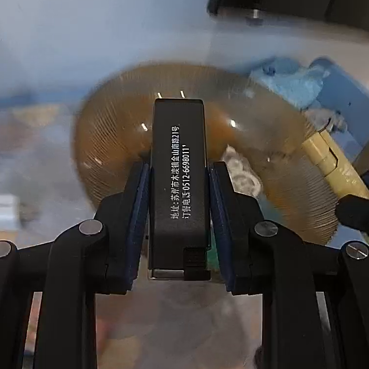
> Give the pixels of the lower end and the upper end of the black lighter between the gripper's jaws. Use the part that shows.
(179, 281) and (181, 98)
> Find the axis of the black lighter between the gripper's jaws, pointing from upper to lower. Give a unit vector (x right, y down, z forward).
(0.00, 0.94, -0.35)
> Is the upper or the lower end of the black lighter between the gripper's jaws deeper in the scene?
upper
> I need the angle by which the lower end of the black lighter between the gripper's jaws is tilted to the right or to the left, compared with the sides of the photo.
0°
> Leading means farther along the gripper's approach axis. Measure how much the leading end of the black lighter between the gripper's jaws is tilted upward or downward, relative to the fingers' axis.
up by 37°
